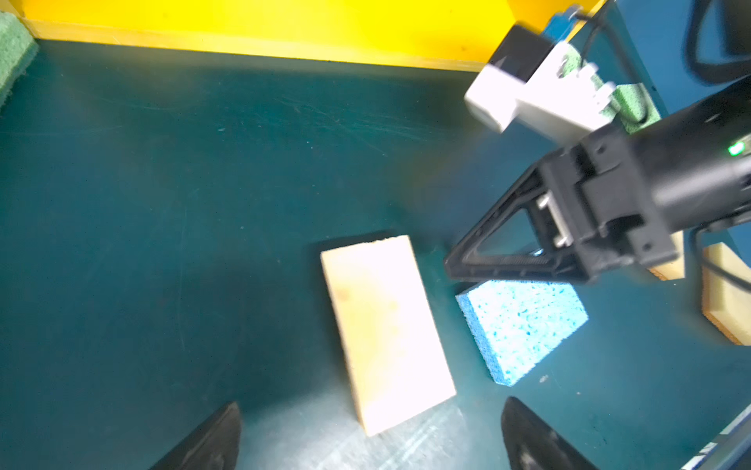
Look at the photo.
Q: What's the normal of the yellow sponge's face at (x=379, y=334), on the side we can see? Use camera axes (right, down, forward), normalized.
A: [0.31, -0.31, -0.90]
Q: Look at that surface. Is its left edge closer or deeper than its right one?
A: closer
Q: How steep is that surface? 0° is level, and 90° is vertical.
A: 2°
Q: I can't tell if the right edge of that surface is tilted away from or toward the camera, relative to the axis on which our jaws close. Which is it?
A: away
